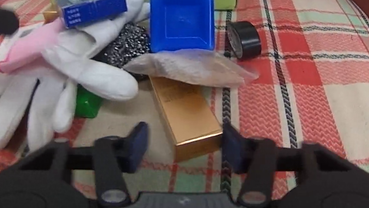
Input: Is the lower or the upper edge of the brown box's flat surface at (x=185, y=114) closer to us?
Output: The lower edge.
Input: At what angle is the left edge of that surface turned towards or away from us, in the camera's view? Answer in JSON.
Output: {"direction": "away", "degrees": 1}
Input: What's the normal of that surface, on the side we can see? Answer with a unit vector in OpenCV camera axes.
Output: [-0.02, -0.66, -0.75]
